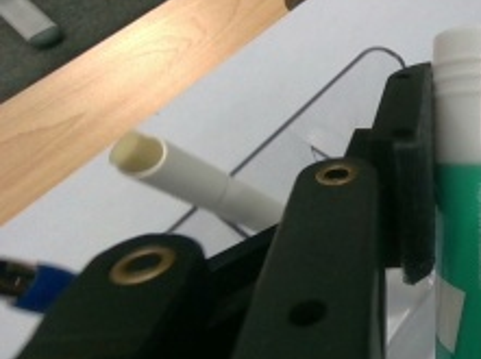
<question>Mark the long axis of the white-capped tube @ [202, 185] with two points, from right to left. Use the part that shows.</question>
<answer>[277, 221] and [117, 143]</answer>
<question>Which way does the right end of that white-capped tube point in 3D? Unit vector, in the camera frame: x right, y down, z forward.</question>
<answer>[0.72, 0.43, 0.54]</answer>
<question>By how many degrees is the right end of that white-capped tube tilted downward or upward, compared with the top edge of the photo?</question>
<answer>down by 26 deg</answer>
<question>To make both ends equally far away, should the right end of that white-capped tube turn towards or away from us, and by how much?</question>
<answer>turn it towards us by 31 deg</answer>
